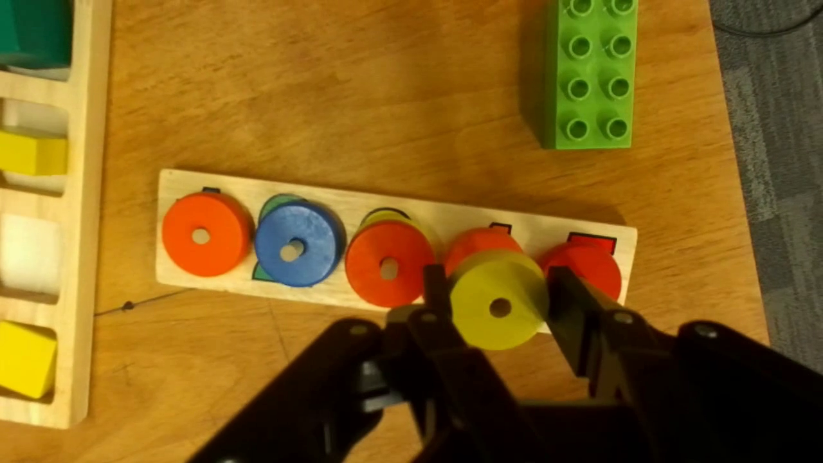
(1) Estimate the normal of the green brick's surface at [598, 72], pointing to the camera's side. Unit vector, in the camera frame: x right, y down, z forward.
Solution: (-0.02, 0.14, -0.99)
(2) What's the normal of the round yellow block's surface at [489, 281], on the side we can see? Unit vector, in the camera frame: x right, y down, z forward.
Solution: (-0.04, 0.22, -0.98)
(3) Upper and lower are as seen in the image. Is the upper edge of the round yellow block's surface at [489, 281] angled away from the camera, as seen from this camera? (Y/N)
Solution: N
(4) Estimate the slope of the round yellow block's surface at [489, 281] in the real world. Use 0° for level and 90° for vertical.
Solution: 4 degrees
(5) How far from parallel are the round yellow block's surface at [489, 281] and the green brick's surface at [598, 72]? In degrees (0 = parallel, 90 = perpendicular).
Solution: 5 degrees
